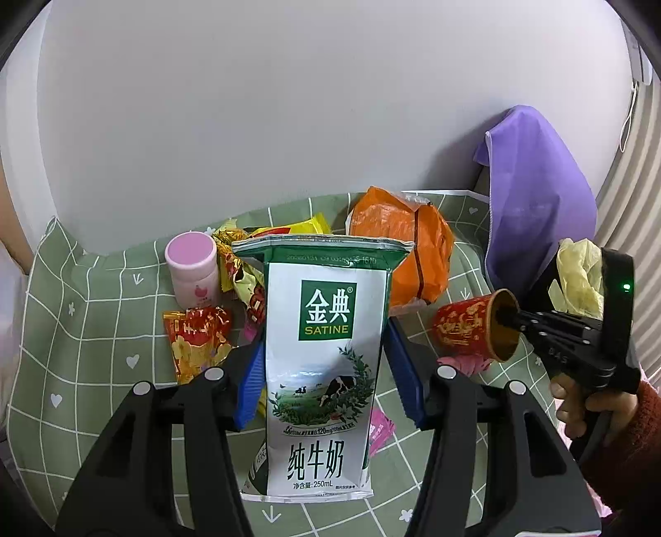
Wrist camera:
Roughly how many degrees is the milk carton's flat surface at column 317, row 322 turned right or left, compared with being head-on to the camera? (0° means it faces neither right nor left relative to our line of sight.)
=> right by 8°
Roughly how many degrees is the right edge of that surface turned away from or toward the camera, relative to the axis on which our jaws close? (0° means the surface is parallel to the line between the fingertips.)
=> away from the camera by 10°
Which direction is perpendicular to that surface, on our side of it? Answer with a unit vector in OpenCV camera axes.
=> (0.19, 0.02, -0.98)
